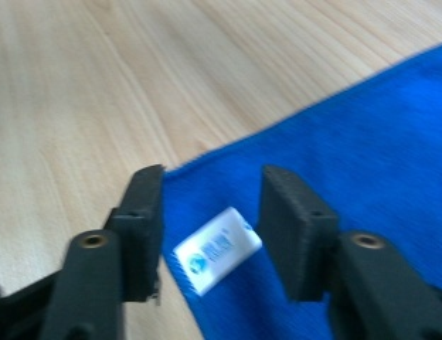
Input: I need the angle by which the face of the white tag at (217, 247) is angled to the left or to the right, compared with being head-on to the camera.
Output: 2 degrees right
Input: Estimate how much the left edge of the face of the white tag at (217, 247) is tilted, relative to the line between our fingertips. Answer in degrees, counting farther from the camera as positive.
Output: 4
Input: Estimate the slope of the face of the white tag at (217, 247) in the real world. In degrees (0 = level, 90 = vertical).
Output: 3 degrees
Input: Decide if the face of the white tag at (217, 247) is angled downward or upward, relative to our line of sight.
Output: up
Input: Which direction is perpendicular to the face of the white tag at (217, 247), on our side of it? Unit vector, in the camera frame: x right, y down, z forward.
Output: [0.04, -0.48, -0.88]
